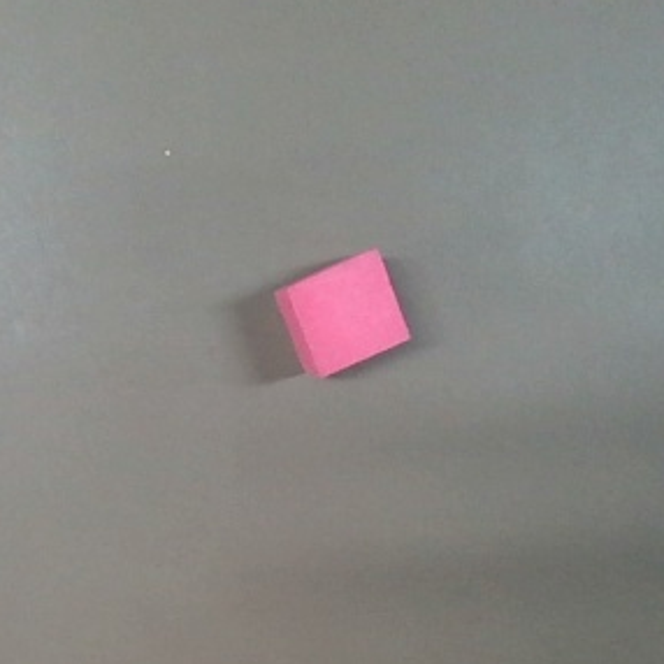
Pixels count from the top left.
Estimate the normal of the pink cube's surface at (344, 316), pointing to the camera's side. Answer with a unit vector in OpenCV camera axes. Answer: x=0.17, y=0.02, z=-0.99
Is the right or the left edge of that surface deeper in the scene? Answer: the right edge
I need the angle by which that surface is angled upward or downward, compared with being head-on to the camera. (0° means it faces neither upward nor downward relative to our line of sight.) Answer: 0 degrees
